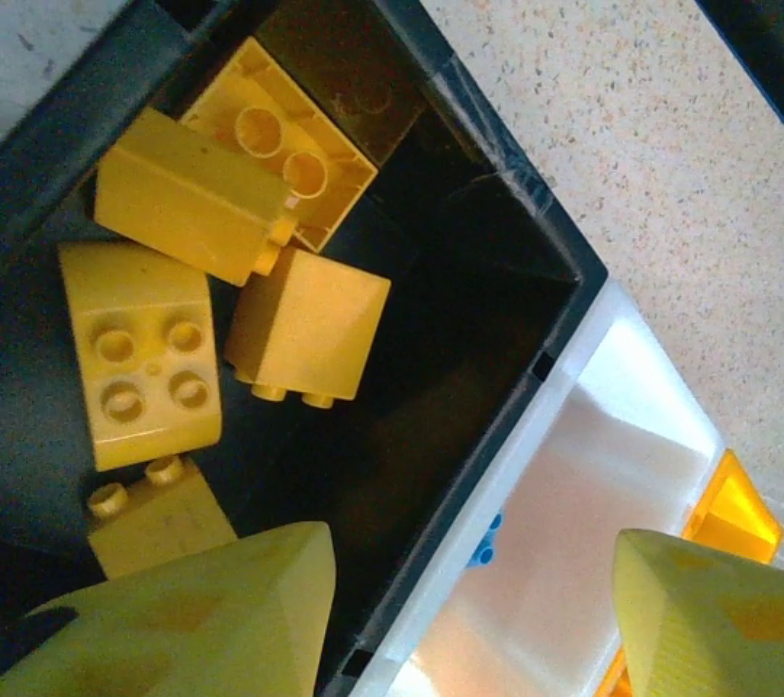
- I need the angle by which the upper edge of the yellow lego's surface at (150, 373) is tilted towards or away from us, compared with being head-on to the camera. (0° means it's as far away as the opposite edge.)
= 15° towards.
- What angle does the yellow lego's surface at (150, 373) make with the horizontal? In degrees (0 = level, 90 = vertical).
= 4°.
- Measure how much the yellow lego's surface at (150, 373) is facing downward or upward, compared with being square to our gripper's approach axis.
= 12° up.
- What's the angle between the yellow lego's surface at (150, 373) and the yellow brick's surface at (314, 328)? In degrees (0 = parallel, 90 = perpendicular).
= 1°.
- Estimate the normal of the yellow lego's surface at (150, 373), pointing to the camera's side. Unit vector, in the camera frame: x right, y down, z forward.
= x=0.46, y=0.21, z=-0.86
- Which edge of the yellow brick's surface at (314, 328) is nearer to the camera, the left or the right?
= Left.
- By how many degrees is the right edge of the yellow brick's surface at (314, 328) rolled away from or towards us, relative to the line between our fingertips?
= 36° away.
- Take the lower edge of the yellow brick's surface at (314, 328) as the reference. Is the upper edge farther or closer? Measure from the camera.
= Closer.
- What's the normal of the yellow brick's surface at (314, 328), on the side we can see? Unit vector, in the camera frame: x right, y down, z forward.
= x=0.47, y=0.23, z=-0.85
